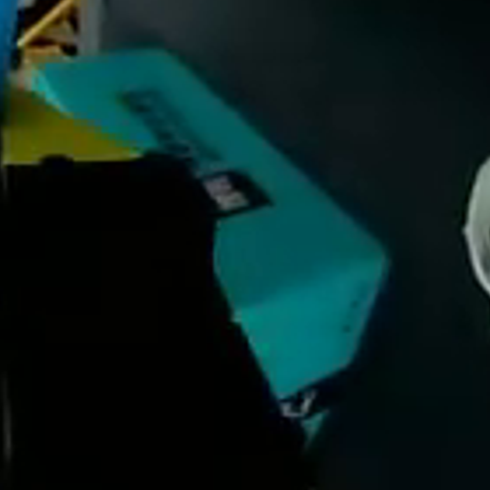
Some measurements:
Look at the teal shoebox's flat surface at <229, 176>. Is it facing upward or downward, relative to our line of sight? Up
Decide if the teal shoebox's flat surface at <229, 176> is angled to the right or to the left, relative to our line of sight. Right
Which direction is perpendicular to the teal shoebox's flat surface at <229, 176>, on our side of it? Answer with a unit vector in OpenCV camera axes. [0.13, -0.75, -0.65]
